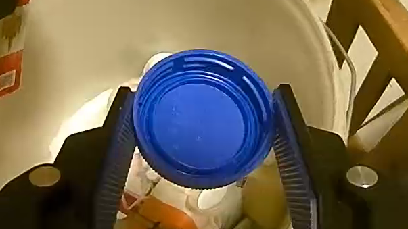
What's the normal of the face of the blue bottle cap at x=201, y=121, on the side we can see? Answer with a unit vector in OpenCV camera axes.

[0.01, -0.20, -0.98]

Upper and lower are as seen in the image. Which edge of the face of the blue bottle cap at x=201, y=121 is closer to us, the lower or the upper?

Lower

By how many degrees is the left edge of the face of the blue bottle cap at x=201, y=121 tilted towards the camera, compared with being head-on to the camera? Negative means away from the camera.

0

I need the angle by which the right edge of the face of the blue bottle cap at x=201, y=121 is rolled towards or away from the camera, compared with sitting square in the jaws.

0°

